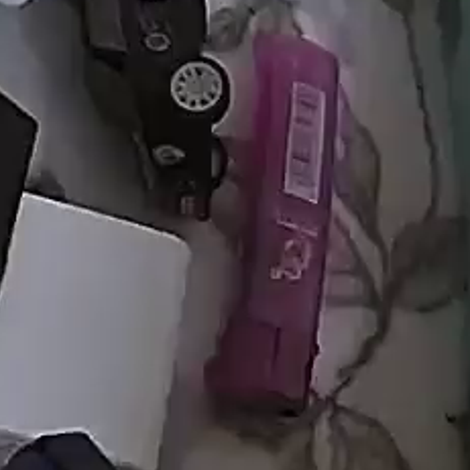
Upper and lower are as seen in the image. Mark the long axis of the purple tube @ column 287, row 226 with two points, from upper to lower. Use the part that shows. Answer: column 301, row 31 and column 259, row 420
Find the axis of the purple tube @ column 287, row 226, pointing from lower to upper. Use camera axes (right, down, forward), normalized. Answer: [0.11, -0.88, 0.45]
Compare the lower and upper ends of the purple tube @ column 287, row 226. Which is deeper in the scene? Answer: the upper end
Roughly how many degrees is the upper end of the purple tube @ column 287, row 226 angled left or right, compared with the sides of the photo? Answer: right by 6°
